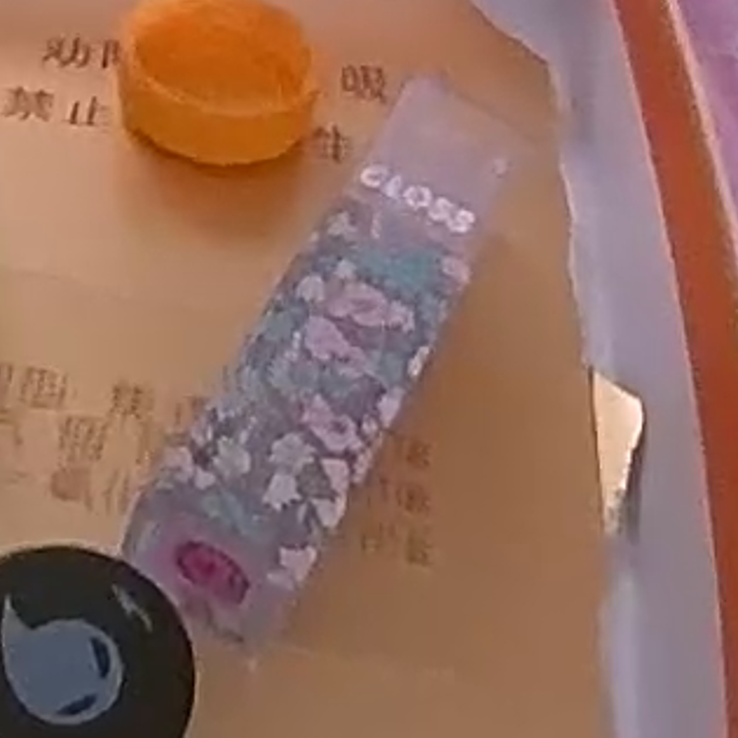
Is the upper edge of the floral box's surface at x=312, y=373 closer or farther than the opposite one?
Farther

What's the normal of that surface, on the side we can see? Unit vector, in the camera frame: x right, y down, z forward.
(0.22, -0.57, -0.79)

